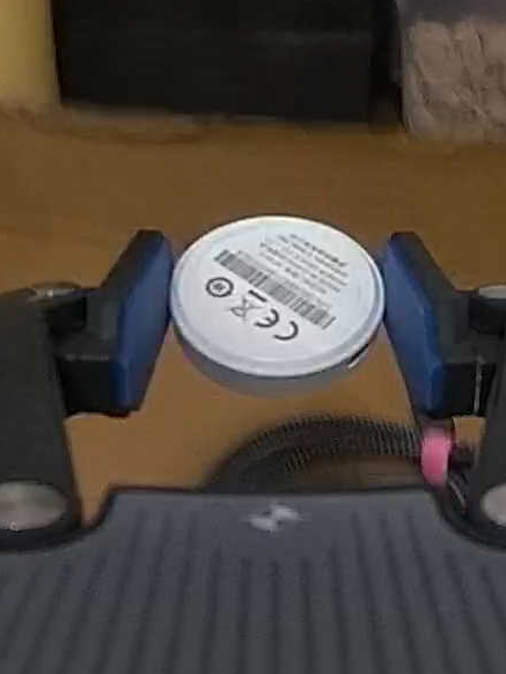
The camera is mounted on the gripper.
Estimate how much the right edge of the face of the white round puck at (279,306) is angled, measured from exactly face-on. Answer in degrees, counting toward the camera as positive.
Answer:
0
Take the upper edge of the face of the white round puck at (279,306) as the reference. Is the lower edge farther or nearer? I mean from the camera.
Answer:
Nearer
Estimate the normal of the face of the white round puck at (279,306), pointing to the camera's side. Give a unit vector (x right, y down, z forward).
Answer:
x=-0.02, y=-0.63, z=-0.78
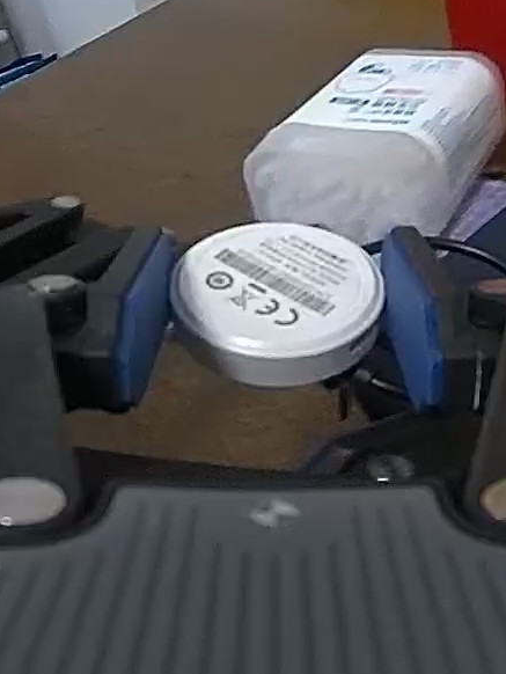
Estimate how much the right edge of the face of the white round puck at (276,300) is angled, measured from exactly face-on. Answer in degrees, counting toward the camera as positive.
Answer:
0
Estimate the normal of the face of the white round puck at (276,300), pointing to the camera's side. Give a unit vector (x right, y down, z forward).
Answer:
x=-0.02, y=-0.70, z=-0.71
